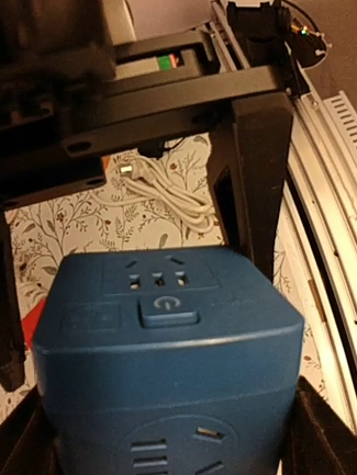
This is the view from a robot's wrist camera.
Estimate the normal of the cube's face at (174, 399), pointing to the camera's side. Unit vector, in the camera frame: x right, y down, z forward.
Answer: x=0.16, y=0.26, z=-0.95
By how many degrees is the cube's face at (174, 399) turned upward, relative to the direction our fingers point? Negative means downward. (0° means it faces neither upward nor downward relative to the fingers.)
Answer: 14
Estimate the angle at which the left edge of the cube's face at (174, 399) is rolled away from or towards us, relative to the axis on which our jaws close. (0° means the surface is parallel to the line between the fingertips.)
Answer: 9 deg towards.
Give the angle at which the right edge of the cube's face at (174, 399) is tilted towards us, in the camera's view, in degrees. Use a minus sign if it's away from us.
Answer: -11
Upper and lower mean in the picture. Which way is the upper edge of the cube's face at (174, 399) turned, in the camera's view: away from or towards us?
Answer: Towards.
